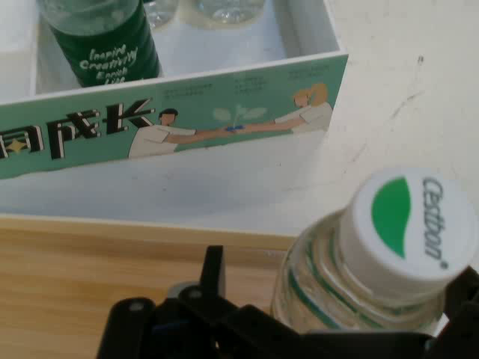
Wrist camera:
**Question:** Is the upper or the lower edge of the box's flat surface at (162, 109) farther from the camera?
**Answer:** the lower edge

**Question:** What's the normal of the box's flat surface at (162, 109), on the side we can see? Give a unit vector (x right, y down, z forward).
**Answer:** x=0.16, y=0.87, z=-0.47

